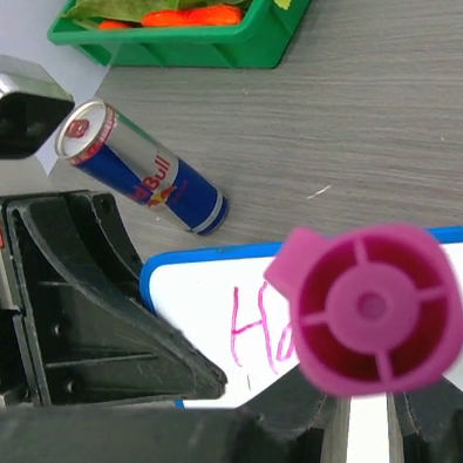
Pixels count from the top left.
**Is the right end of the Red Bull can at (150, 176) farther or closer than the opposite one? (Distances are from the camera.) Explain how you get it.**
Ends: right (221, 222); left (65, 121)
Axis, left to right (right, down, forward): x=0.66, y=0.43, z=0.62
Result: Farther.

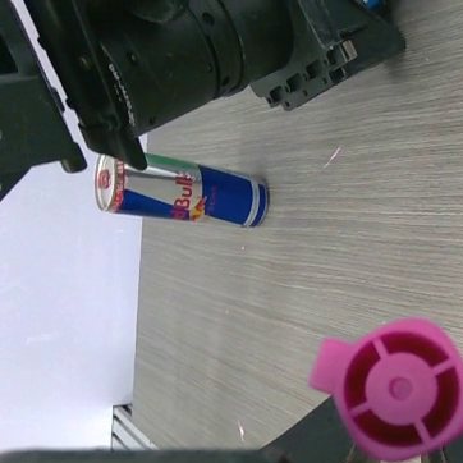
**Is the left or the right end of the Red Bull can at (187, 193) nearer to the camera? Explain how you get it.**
Ends: right (268, 199); left (95, 186)
Axis, left to right (right, down, forward): x=0.91, y=0.01, z=0.42
Result: The left end.

